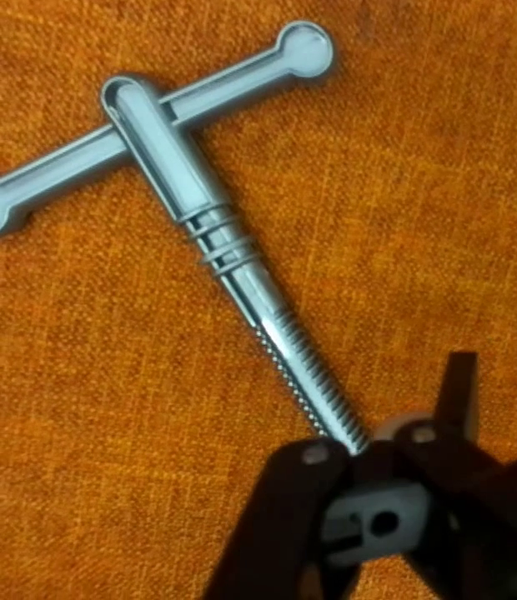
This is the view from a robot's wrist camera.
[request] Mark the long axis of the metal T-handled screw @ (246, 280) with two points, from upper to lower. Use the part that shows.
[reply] (116, 76) and (357, 453)
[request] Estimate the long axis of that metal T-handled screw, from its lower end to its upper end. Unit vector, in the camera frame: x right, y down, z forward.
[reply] (-0.50, -0.86, -0.02)
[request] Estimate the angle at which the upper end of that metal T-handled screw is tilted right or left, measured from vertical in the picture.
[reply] 33 degrees left.
